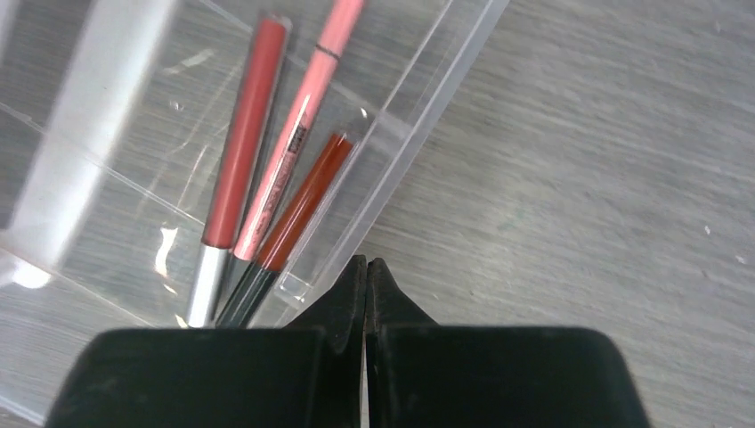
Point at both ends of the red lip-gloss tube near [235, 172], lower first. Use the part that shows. [195, 327] and [277, 14]
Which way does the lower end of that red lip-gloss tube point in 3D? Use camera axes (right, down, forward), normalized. x=-0.32, y=0.93, z=0.18
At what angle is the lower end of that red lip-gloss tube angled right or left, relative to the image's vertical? left by 15°
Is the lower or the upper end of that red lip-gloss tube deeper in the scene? lower
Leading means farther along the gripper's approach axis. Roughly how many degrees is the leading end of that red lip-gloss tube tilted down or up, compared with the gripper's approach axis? up by 52°
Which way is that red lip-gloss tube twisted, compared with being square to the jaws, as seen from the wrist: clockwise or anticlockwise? clockwise
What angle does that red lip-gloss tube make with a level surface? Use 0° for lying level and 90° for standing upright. 2°
